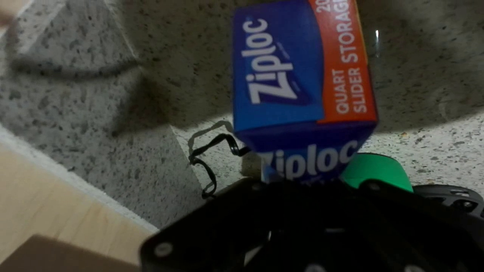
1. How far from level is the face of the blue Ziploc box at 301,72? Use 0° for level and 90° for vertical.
78 degrees.
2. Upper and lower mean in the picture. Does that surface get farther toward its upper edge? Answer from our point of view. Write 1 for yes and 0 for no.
1
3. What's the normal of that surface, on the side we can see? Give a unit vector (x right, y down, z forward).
(-0.09, -0.33, -0.94)
